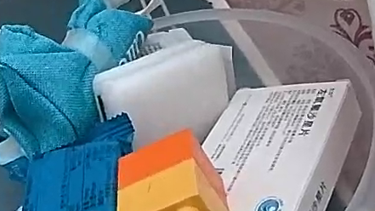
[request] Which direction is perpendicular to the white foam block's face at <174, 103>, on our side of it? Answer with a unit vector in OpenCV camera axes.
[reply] [0.54, 0.22, -0.81]
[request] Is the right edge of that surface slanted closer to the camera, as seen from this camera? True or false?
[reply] false
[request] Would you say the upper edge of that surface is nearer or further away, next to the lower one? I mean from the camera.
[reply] nearer
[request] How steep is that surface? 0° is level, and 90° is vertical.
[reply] 81°
